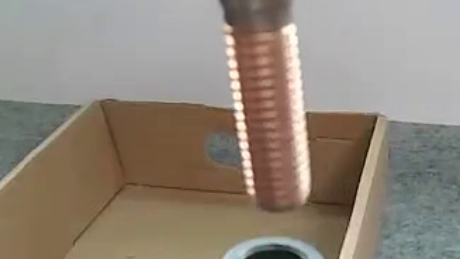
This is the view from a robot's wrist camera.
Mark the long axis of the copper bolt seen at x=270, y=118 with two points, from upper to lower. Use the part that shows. x=259, y=23 and x=281, y=210
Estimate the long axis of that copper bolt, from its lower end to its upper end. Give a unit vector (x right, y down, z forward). [-0.13, -0.79, -0.60]
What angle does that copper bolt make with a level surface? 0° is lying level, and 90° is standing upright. 84°
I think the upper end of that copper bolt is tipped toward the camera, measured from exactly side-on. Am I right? Yes
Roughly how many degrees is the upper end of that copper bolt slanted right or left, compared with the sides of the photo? 7° left
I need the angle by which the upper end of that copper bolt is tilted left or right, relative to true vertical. 1° right
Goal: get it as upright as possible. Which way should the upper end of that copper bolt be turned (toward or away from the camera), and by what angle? Turn it 6° away from the camera
